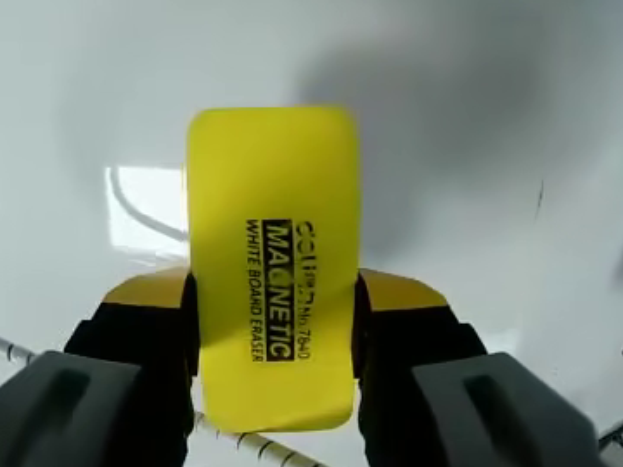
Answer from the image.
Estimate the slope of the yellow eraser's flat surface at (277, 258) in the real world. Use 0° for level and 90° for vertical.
13°
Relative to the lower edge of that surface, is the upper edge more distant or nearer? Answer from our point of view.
nearer
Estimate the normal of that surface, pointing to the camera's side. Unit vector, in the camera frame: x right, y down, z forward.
x=0.13, y=0.15, z=-0.98
